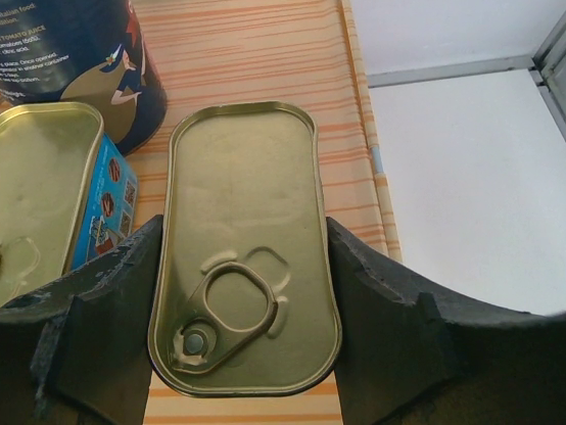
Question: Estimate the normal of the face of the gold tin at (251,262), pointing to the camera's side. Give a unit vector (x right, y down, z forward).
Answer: x=-0.04, y=-0.46, z=-0.88

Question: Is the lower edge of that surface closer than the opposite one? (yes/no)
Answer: Yes

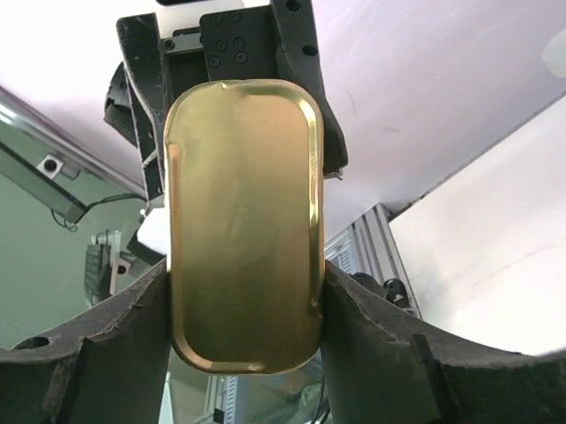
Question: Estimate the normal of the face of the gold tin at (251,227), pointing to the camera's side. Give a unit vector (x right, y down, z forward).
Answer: x=0.06, y=0.01, z=-1.00

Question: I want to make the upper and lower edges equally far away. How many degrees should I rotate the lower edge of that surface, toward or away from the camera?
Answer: Turn it toward the camera by 3°

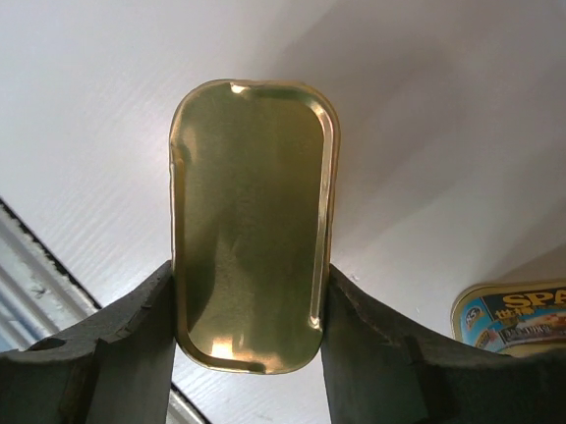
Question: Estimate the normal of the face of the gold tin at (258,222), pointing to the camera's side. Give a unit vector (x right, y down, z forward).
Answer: x=-0.02, y=0.18, z=-0.98

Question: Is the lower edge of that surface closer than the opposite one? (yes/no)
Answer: No

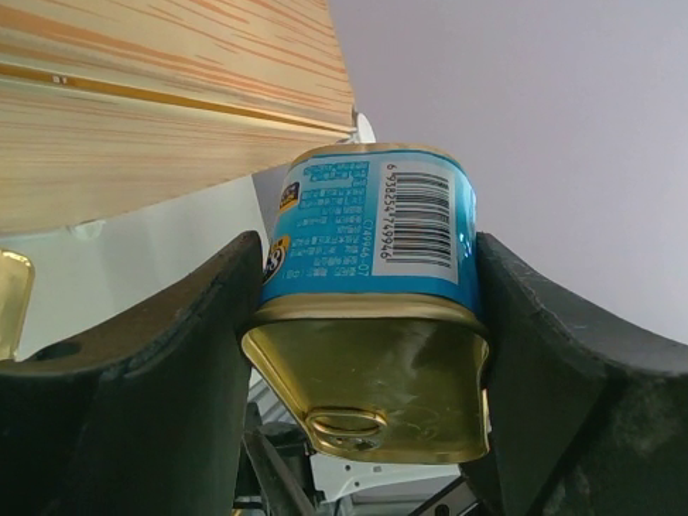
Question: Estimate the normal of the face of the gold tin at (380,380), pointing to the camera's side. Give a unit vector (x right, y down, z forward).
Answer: x=-0.10, y=0.81, z=-0.57

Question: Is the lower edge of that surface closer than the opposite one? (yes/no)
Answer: No

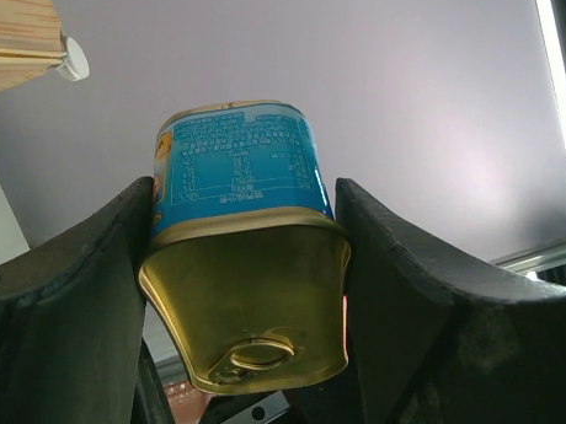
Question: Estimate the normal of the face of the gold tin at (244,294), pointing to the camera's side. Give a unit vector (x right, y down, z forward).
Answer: x=0.12, y=0.75, z=-0.66

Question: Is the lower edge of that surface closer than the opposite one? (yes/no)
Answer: No

